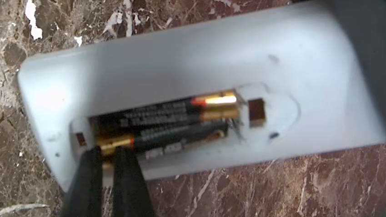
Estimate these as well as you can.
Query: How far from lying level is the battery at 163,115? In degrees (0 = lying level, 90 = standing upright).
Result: 25°
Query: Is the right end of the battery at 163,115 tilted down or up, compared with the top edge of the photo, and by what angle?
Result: Up by 9°
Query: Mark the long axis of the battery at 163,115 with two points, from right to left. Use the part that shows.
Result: 239,103 and 91,126
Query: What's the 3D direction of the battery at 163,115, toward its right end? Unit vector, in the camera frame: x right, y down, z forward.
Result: x=0.98, y=-0.19, z=0.09
